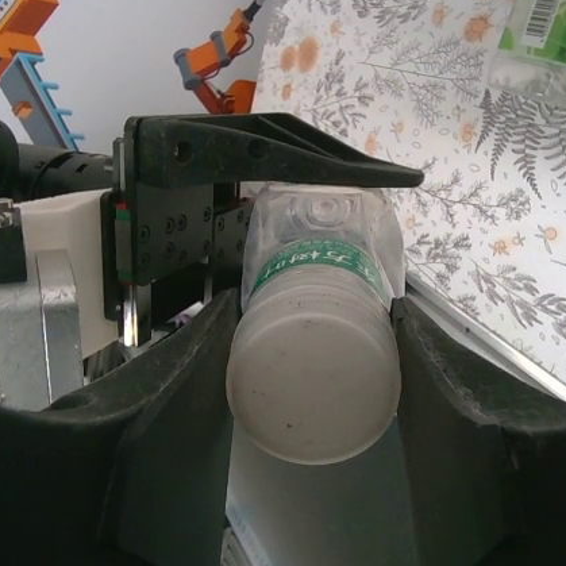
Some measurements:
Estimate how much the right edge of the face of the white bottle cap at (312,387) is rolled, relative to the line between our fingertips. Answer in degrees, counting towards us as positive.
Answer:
0
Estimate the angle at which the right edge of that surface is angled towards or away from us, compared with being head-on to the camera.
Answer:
2 degrees towards us
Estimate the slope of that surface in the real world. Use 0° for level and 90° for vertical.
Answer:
54 degrees
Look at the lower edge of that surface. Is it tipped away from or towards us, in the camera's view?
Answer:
away from us
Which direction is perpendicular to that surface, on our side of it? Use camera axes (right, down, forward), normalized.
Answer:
x=-0.08, y=0.24, z=-0.97
